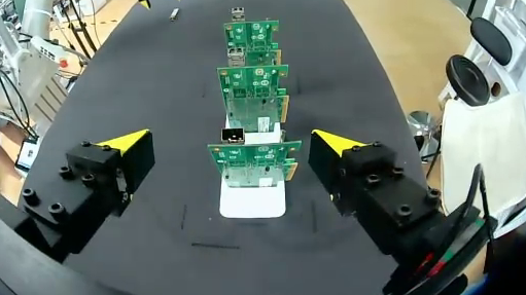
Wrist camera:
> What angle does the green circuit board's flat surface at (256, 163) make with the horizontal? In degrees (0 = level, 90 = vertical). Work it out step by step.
Normal (right, down, forward): (0.02, 0.91, -0.42)
Up: (-0.01, -0.41, -0.91)
Result: 89 degrees
